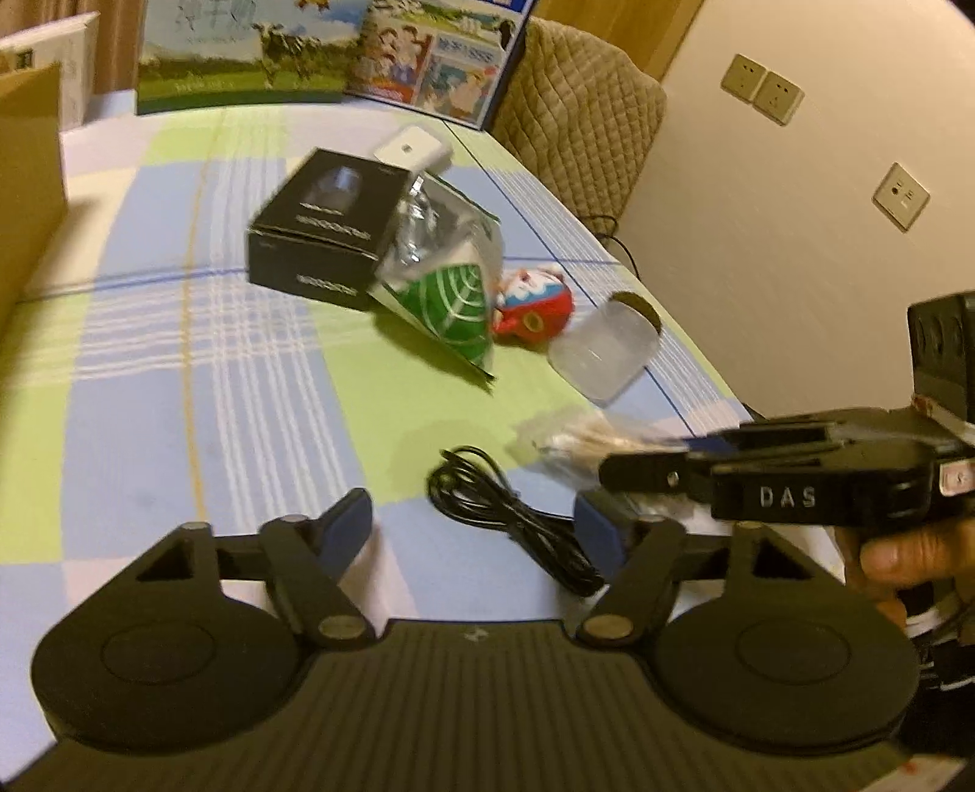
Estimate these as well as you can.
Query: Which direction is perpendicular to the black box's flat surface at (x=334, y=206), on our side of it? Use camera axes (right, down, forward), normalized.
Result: [0.37, -0.59, -0.72]
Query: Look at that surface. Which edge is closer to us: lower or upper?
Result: Lower
